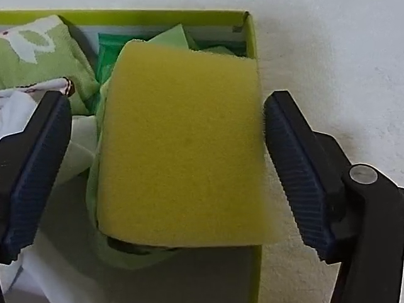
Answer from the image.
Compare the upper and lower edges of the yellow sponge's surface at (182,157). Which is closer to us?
lower
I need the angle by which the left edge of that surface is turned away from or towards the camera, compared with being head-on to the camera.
towards by 1 degree
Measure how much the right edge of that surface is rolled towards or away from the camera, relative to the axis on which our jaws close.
towards by 1 degree
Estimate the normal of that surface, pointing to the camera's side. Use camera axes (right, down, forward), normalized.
(0.07, -0.22, -0.97)
